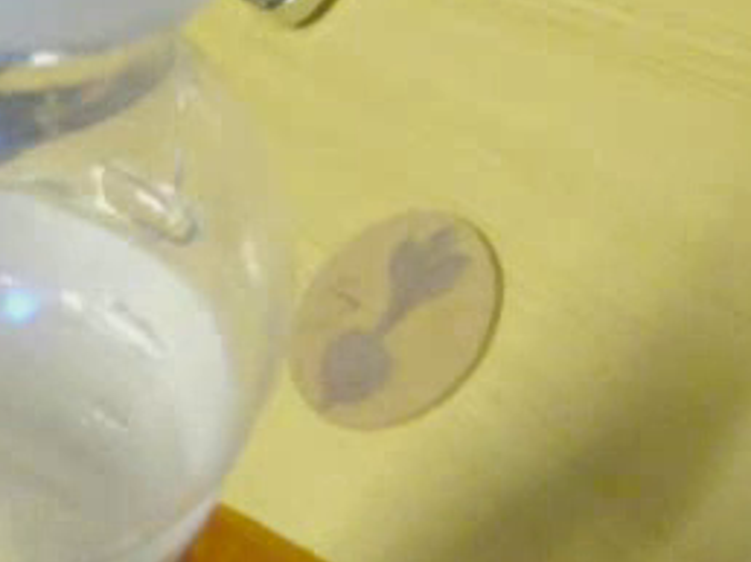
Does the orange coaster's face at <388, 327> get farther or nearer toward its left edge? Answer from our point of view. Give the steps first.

Normal (right, down, forward): x=-0.56, y=-0.39, z=-0.73
Result: Farther.

